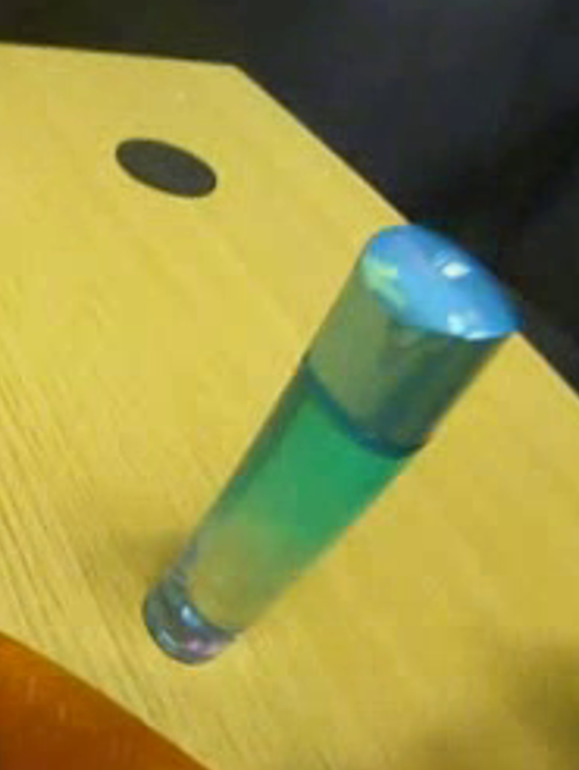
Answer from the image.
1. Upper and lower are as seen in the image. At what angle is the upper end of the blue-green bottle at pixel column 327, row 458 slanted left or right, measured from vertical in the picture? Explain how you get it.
Ends: upper column 464, row 250; lower column 168, row 654
Result: Right by 36°
